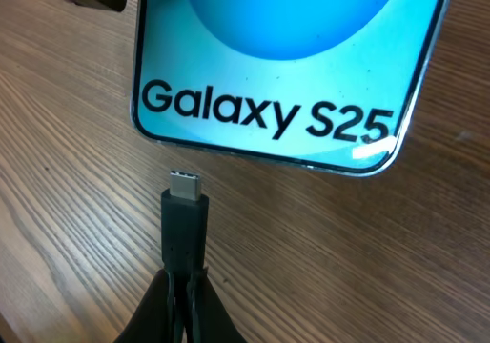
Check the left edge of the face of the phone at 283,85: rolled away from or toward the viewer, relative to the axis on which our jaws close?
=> Away.
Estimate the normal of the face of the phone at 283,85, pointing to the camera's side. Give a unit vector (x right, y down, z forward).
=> [-0.02, 0.24, -0.97]
